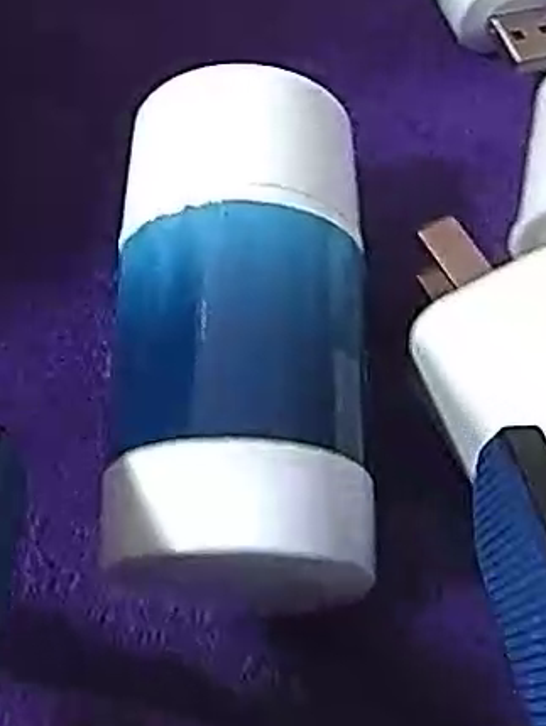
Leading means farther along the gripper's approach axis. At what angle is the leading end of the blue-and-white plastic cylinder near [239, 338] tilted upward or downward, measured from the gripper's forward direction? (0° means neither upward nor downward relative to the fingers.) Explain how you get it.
Ends: upper [246, 64]; lower [233, 610]
Axis, lower to upper (right, down, forward): [0.01, -0.90, 0.43]
Fingers: [-0.02, -0.42, 0.91]
Result: Upward by 40°
